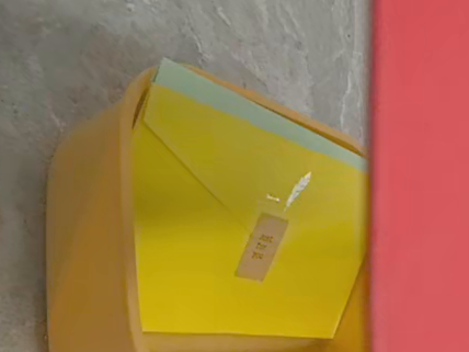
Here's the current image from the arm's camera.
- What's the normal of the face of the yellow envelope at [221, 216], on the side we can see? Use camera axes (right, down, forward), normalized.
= (0.54, 0.40, -0.74)
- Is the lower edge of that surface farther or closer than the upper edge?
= farther
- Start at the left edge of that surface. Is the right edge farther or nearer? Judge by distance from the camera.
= farther
